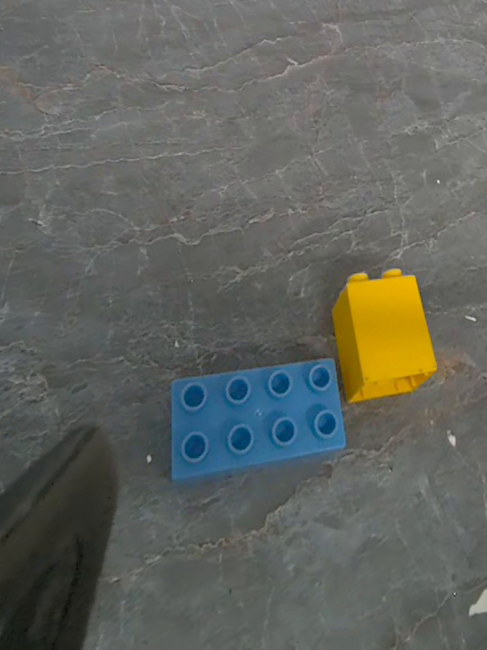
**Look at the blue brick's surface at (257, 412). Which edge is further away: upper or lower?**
the upper edge

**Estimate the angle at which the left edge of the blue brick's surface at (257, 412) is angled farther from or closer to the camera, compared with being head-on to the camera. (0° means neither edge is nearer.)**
5 deg closer to the camera

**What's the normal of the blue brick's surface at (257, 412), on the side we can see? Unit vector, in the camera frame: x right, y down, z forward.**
[0.07, -0.28, -0.96]

